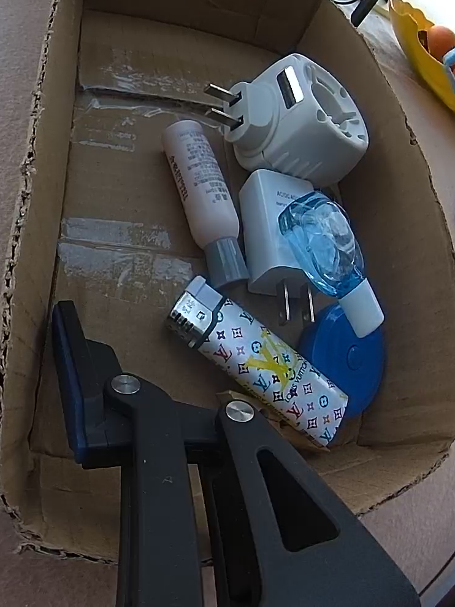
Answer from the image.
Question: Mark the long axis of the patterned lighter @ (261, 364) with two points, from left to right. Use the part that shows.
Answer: (180, 296) and (338, 431)

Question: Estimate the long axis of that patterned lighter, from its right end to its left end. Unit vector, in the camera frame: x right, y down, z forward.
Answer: (-0.79, -0.61, -0.03)

